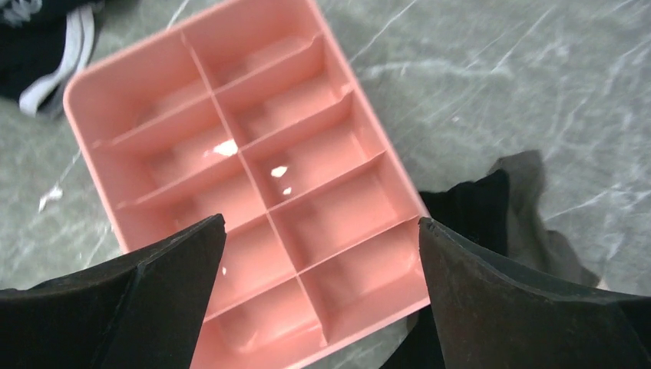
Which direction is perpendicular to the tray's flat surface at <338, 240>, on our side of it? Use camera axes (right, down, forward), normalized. [-0.05, -0.09, -0.99]
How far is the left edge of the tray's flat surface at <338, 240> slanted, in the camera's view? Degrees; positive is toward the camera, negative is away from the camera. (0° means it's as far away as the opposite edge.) -1
